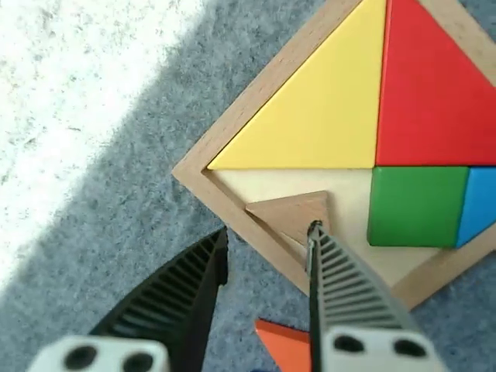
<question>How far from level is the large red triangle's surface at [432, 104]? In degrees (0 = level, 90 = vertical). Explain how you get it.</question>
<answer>Normal (right, down, forward): [-0.10, 0.29, -0.95]
Up: [-0.11, 0.30, -0.95]
Result: 0°</answer>
